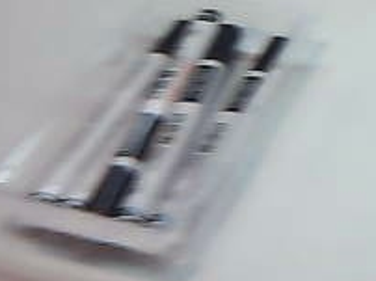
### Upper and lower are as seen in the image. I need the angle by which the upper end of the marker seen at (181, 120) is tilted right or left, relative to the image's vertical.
31 deg right

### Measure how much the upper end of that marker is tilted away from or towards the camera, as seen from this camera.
35 deg away

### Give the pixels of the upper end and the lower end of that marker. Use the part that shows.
(238, 27) and (119, 222)

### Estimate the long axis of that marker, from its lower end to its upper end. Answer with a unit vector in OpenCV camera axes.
(0.39, -0.73, 0.56)

